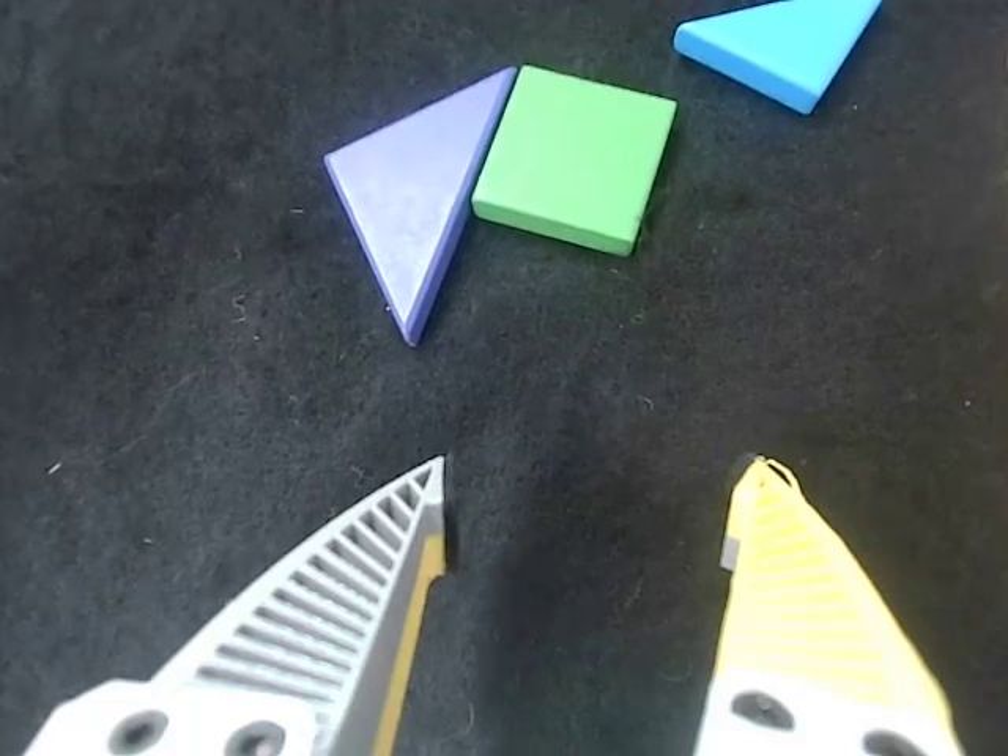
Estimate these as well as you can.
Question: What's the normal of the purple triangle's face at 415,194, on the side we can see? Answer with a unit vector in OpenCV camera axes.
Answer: x=-0.07, y=-0.16, z=-0.98

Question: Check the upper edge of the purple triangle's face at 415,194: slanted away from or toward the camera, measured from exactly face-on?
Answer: Away

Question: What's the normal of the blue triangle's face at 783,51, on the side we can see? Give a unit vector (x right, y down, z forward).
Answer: x=-0.04, y=-0.21, z=-0.98

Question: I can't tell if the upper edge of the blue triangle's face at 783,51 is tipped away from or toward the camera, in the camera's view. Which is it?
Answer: Away

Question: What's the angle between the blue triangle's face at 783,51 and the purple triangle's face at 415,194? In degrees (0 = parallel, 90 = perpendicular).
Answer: 3 deg

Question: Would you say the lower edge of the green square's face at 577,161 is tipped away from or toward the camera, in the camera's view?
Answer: Toward

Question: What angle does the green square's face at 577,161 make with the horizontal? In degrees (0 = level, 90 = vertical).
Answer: 1 deg

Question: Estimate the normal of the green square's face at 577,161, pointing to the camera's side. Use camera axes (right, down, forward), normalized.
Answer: x=-0.04, y=-0.16, z=-0.99

